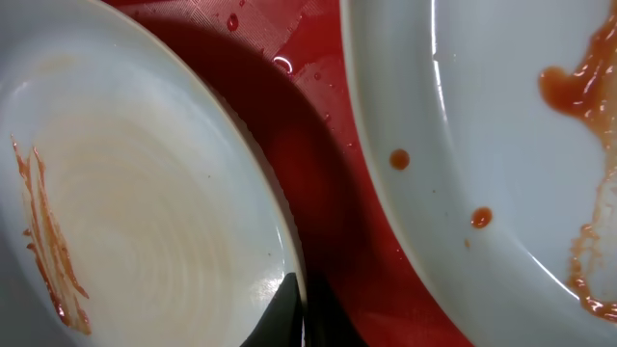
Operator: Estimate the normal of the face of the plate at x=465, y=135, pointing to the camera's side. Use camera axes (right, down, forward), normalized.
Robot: x=-0.32, y=0.20, z=-0.93
